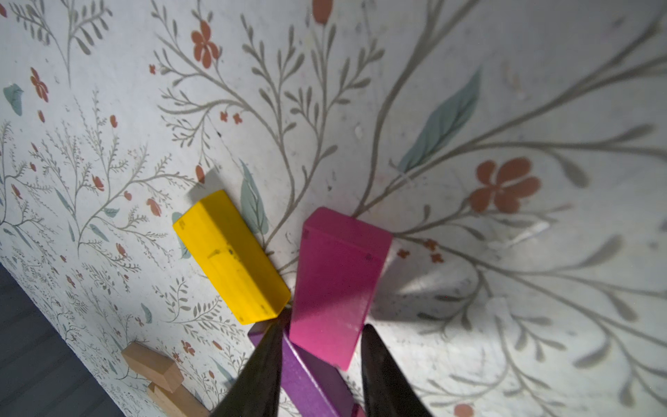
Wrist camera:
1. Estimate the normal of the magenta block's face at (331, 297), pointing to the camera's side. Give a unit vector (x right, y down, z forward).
(-0.35, 0.40, -0.85)
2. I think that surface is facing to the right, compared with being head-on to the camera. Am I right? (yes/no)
no
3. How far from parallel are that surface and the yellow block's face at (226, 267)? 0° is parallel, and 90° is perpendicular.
1 deg
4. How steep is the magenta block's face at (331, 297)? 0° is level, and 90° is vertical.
1 deg
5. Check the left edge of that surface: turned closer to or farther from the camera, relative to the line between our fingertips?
farther from the camera
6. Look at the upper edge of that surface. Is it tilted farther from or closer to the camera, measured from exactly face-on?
closer to the camera
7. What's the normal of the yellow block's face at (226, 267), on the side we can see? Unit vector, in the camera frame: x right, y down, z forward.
(-0.34, 0.39, -0.86)
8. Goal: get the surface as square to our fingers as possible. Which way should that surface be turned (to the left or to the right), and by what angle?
turn it 22 deg to the right
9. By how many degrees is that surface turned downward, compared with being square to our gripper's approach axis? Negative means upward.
-3
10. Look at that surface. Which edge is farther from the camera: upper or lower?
the lower edge
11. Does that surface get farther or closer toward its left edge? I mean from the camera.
farther
